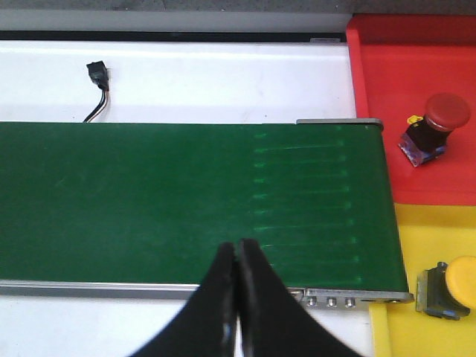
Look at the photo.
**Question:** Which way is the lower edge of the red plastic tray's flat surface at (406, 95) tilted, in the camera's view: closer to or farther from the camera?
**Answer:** closer

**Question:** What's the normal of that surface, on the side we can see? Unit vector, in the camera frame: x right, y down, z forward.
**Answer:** x=-0.05, y=-0.44, z=-0.90

